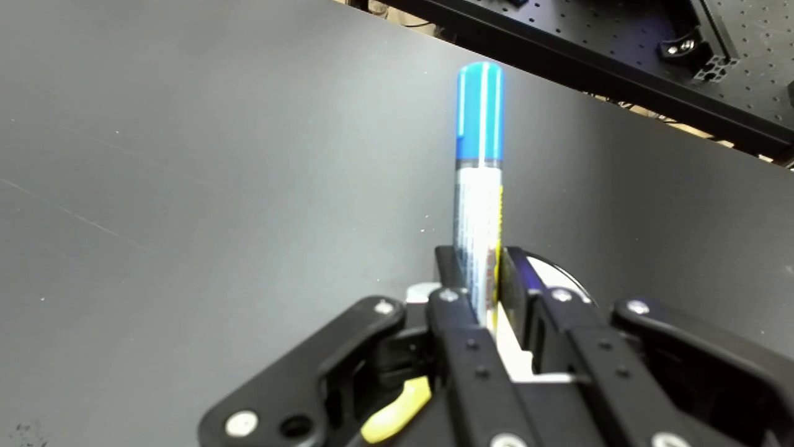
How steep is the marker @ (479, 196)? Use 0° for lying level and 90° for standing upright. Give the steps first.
Ends: lower (477, 325); upper (480, 62)
Axis, upper to lower (right, down, forward): (-0.03, 1.00, -0.08)
Up: (0.16, -0.49, -0.86)
Result: 25°.

